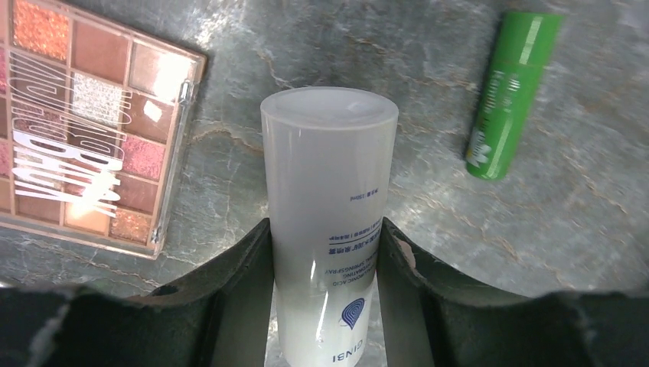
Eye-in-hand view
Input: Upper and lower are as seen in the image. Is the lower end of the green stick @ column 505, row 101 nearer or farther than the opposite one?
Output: Farther
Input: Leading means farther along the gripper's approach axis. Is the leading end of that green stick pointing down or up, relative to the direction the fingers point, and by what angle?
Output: Up by 68 degrees
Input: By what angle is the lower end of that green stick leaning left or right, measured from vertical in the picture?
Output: Left by 17 degrees
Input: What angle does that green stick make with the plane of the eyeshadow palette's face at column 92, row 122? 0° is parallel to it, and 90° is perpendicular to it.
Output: 1 degree
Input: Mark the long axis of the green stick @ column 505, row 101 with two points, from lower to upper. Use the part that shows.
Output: column 481, row 178 and column 533, row 12
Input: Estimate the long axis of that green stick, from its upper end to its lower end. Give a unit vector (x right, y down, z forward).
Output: [-0.05, 0.88, 0.48]
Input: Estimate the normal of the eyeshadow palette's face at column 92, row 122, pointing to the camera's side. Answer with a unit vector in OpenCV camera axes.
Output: [0.09, 0.47, -0.88]
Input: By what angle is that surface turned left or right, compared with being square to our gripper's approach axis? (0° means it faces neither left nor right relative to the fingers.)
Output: Right by 6 degrees
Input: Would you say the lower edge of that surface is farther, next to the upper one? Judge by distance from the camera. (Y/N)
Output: Y
